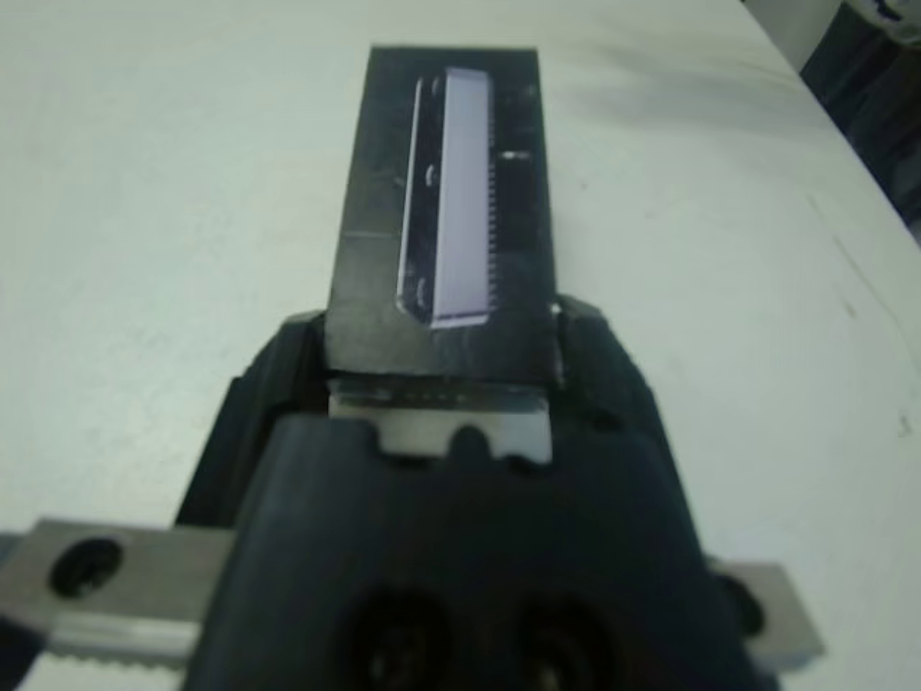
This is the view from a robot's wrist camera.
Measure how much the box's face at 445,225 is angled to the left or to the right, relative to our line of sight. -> 0 degrees.
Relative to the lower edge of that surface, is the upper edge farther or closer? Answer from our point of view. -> Farther.
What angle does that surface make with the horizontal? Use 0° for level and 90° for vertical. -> 12 degrees.
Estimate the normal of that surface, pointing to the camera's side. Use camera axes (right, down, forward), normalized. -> [0.03, -0.43, -0.90]
